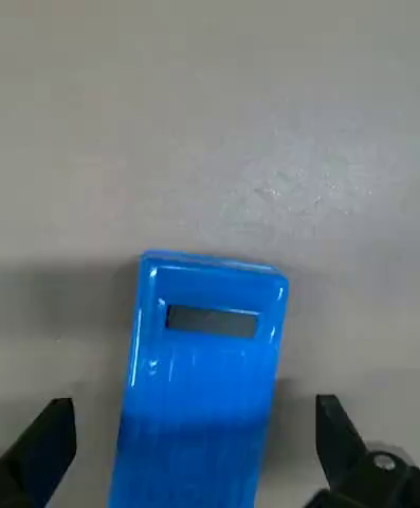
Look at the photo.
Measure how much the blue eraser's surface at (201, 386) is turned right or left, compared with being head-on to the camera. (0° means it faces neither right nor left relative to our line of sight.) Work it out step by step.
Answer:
Normal (right, down, forward): [0.07, 0.04, -1.00]
Result: right by 3°
